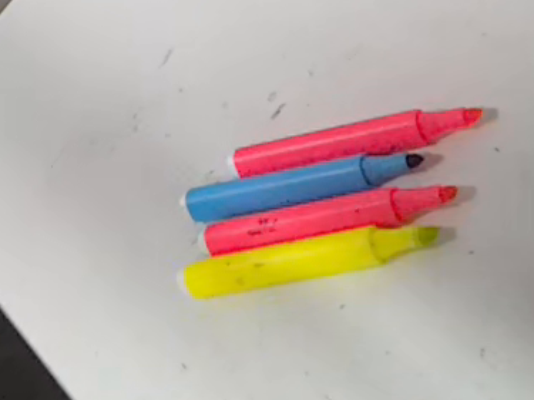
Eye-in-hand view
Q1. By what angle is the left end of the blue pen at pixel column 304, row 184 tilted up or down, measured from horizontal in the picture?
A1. 11 degrees down.

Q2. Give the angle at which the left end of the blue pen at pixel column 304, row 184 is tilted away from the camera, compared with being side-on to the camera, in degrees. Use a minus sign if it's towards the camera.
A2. 27

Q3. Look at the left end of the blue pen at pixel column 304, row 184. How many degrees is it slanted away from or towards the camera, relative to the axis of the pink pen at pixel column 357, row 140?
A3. 0 degrees.

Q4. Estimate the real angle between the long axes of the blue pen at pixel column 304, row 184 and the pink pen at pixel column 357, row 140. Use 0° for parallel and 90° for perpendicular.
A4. 2 degrees.

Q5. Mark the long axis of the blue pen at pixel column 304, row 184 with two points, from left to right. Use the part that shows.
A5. column 185, row 208 and column 425, row 160

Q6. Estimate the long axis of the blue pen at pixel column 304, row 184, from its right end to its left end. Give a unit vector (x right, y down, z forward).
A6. (-0.86, 0.16, 0.48)

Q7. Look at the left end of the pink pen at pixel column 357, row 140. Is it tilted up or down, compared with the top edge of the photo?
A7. Down.

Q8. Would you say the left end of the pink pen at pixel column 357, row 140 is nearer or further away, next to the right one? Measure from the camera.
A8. Further away.

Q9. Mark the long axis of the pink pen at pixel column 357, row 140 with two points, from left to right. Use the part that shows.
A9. column 233, row 163 and column 484, row 116

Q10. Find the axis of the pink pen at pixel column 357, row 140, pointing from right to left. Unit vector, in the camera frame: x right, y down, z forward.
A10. (-0.87, 0.13, 0.47)

